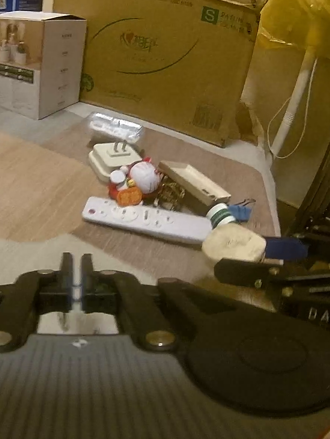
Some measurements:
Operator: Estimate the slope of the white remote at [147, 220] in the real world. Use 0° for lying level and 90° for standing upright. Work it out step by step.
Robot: Ends: left [83, 206]; right [211, 234]
Axis, right to left (right, down, forward): [-0.97, -0.21, -0.11]
Up: [0.31, -0.70, -0.64]
Result: 5°
